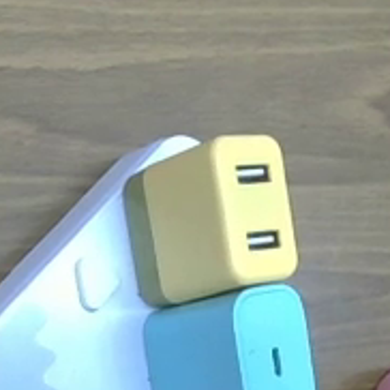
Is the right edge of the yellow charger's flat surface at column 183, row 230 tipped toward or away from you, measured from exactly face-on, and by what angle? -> 49 degrees toward
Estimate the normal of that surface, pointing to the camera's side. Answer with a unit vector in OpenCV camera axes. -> x=-0.75, y=0.05, z=-0.66
